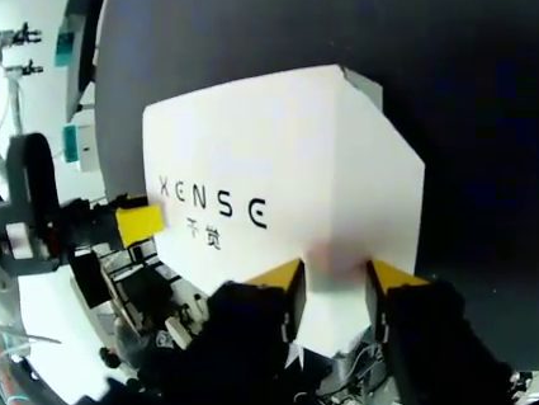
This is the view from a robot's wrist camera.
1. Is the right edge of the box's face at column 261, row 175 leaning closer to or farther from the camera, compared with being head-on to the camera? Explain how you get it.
Normal (right, down, forward): (-0.68, 0.22, -0.70)
Result: closer
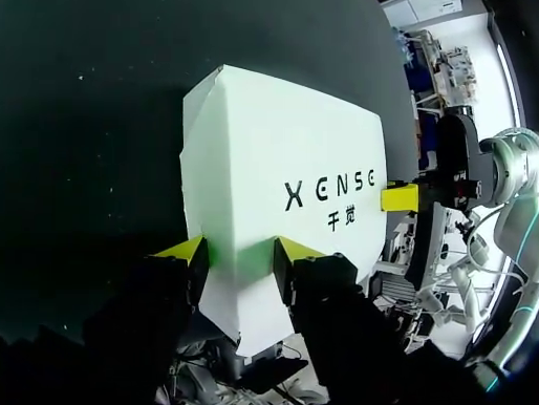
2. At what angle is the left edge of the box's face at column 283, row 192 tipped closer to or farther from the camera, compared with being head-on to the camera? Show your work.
Normal (right, down, forward): (0.67, 0.10, -0.73)
Result: 46 degrees closer
